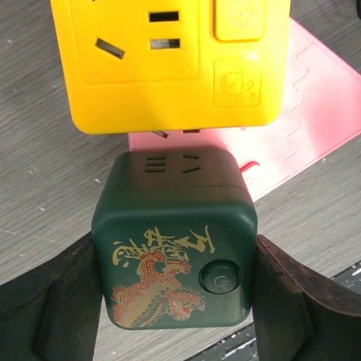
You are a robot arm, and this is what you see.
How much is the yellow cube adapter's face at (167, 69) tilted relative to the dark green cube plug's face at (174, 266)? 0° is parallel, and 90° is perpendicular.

6 deg

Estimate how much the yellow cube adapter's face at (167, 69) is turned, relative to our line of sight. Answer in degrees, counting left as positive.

0

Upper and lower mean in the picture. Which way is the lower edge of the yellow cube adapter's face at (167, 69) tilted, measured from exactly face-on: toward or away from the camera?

away from the camera

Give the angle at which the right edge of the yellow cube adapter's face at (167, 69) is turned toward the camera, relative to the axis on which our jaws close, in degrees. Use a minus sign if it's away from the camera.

-2

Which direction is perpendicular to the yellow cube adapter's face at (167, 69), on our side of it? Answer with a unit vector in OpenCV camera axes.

[0.04, 0.44, -0.90]

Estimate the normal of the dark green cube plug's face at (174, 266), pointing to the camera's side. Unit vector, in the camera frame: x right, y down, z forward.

[0.00, 0.36, -0.93]

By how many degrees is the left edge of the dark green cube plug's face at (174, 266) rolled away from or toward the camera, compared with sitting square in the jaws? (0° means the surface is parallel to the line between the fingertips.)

0 deg

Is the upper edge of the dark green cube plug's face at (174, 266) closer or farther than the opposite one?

closer

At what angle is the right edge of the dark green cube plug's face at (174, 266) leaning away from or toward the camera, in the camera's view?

toward the camera by 1 deg

